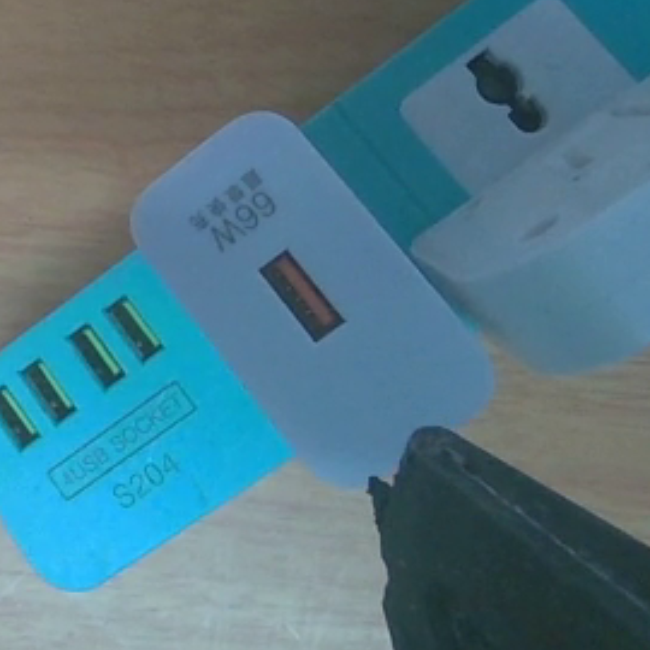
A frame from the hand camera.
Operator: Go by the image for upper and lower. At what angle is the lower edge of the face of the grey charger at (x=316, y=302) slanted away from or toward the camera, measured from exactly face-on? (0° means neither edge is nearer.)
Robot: Away by 5°.
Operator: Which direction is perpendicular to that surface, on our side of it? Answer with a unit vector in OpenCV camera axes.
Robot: [0.04, 0.11, -0.99]
